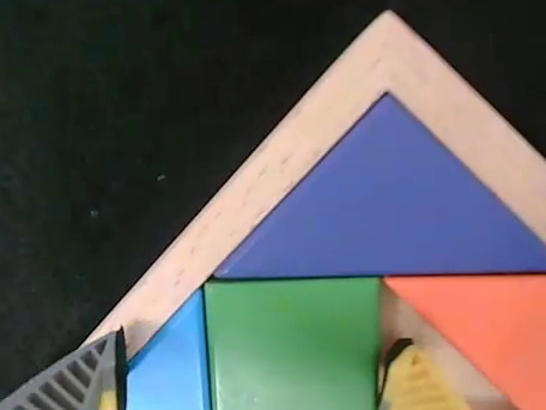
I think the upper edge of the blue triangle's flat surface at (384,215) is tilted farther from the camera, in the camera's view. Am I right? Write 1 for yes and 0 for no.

0

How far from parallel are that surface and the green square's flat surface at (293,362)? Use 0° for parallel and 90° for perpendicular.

1 deg

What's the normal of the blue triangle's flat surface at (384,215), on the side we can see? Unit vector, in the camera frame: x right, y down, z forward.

(0.04, 0.15, -0.99)

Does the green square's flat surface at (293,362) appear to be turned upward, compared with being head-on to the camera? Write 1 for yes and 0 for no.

0

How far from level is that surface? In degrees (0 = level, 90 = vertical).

1 deg

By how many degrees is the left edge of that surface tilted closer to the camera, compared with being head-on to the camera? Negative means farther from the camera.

5

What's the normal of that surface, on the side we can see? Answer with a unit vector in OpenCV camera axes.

(0.05, 0.14, -0.99)

